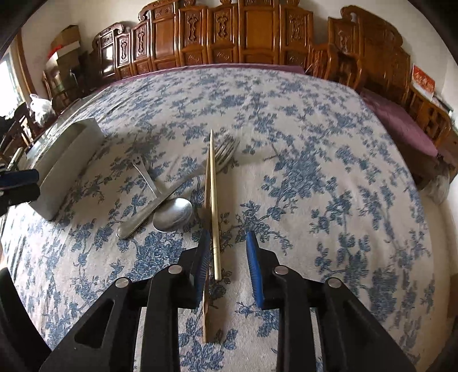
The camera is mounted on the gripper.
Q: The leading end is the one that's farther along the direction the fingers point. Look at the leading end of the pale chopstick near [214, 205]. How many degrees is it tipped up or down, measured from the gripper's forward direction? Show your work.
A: Ends: upper [211, 130]; lower [218, 280]
Axis, lower to upper (right, down, forward): x=-0.08, y=-0.80, z=0.60
Fingers: x=-0.01, y=-0.22, z=0.98
Result: 41 degrees up
